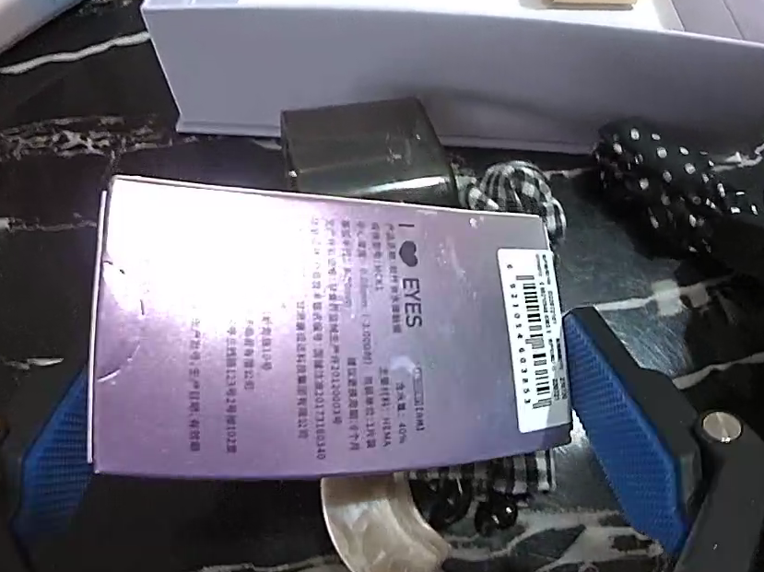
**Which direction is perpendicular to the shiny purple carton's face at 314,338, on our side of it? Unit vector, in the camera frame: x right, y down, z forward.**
[0.37, -0.22, -0.90]

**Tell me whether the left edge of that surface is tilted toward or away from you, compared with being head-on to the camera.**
toward

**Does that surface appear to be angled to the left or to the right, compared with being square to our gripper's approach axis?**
right

